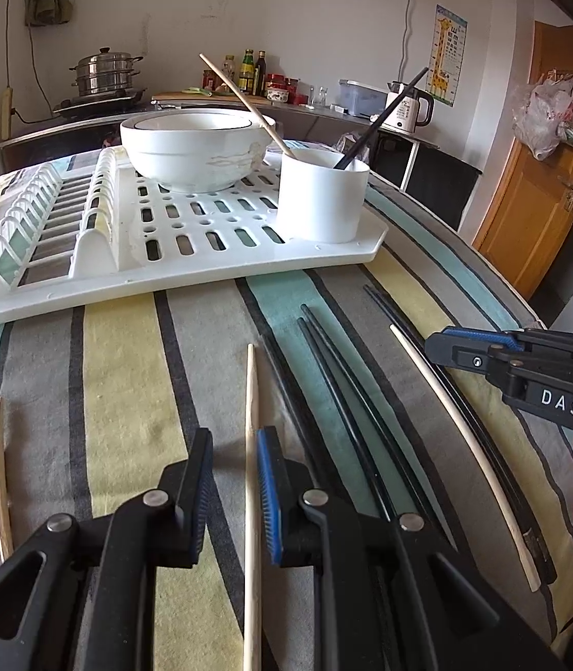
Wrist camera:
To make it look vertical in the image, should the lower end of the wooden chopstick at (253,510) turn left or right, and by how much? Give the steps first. Ends: lower (251,670); upper (250,343)
Result: 0°.
